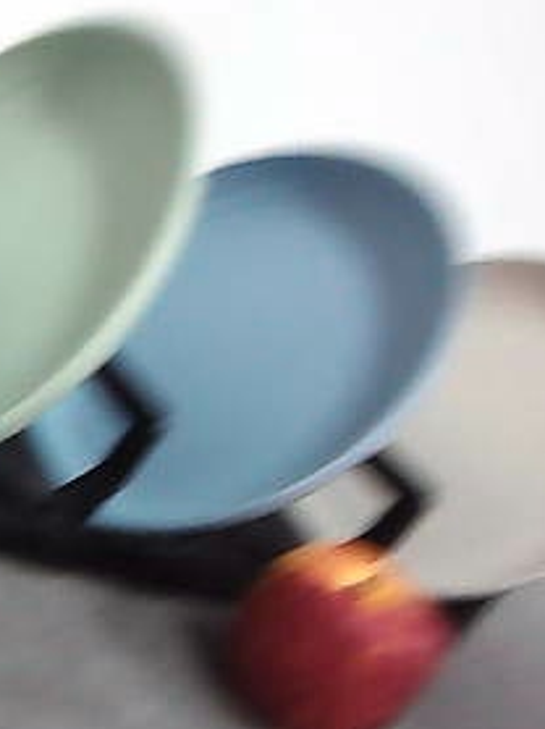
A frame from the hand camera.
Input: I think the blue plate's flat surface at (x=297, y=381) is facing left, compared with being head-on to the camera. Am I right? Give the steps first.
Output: Normal (right, down, forward): (-0.42, -0.68, -0.60)
Result: Yes.
